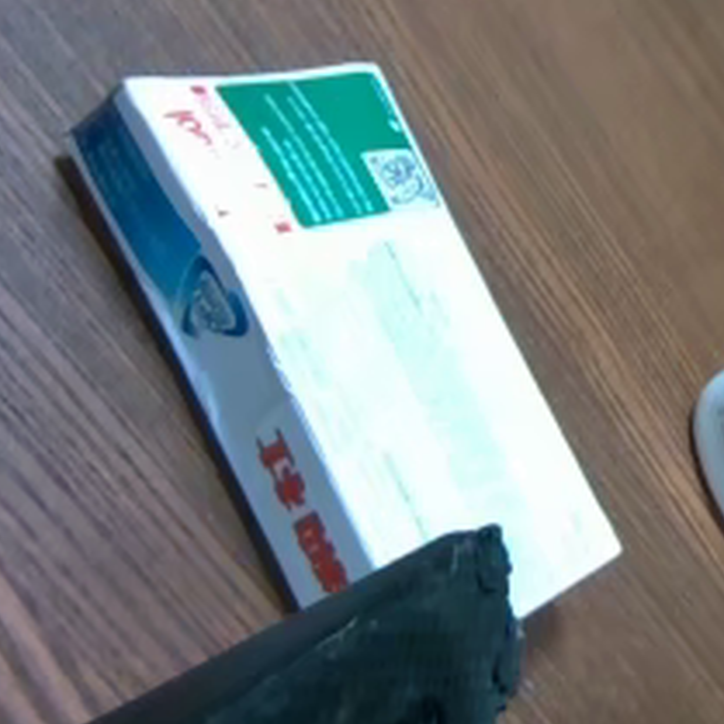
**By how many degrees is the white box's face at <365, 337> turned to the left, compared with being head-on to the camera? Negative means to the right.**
-30

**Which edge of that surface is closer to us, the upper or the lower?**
lower

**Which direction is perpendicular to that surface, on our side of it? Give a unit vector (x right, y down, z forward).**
(0.46, -0.36, -0.82)

